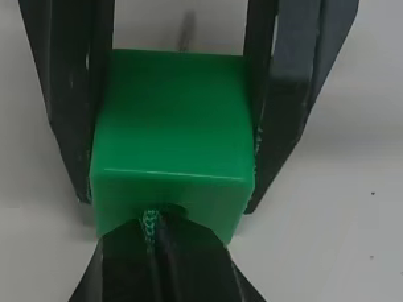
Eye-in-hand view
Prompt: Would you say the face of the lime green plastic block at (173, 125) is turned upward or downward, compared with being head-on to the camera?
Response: Up.

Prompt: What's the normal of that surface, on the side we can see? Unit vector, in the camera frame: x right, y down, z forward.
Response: [0.11, -0.56, -0.82]

